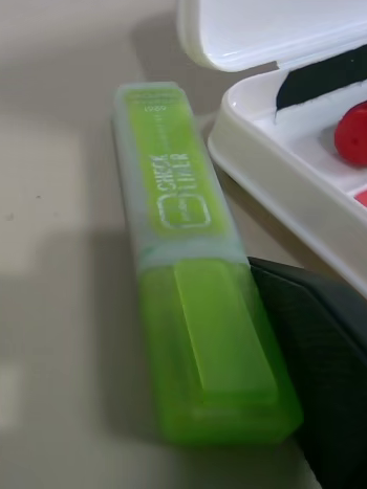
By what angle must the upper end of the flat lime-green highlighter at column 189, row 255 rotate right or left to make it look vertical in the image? Turn it 15° right
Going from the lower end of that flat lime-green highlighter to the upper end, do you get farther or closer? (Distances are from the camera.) Farther
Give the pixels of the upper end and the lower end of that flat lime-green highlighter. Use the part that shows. column 141, row 80 and column 239, row 447
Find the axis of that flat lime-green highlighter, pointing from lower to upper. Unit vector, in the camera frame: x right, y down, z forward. [-0.20, -0.77, 0.61]
